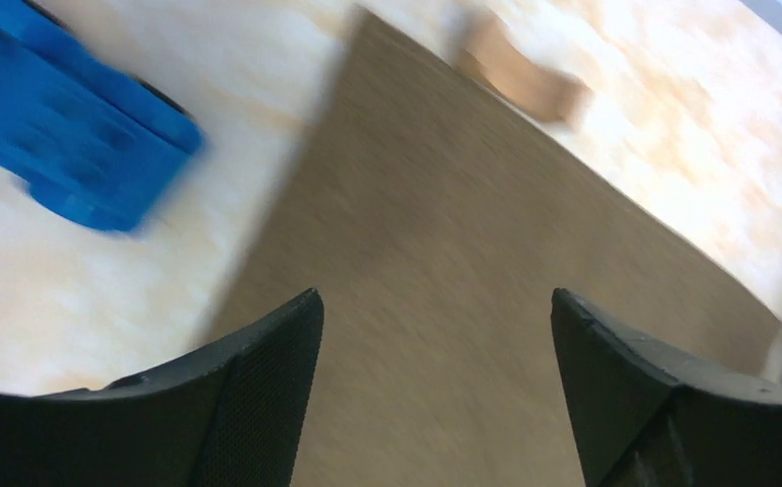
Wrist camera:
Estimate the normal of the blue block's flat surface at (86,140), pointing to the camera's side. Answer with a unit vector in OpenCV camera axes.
(0.41, 0.32, -0.86)
